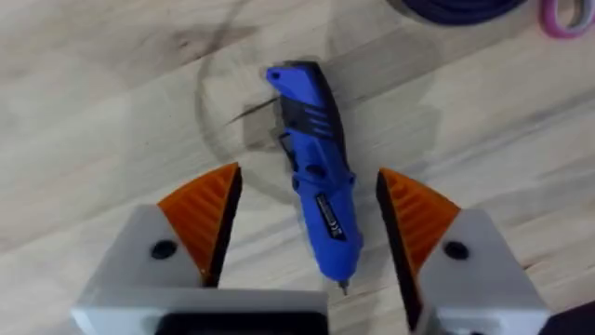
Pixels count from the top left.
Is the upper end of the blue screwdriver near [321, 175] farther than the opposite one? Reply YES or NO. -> NO
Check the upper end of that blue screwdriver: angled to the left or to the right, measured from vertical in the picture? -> To the left
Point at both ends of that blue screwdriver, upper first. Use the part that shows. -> [296, 60] and [347, 294]
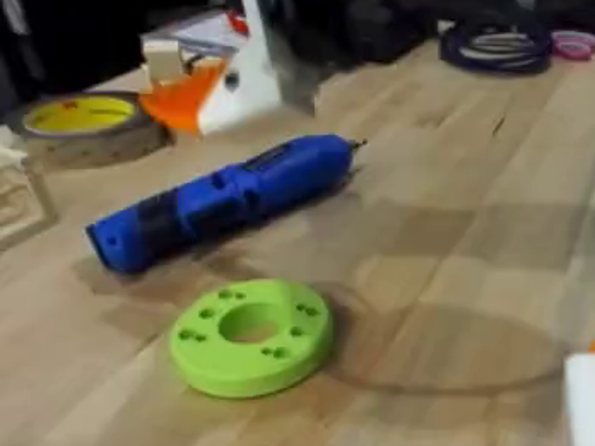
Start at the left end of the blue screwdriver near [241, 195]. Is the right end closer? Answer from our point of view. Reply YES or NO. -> NO
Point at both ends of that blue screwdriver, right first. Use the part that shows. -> [366, 145] and [96, 253]
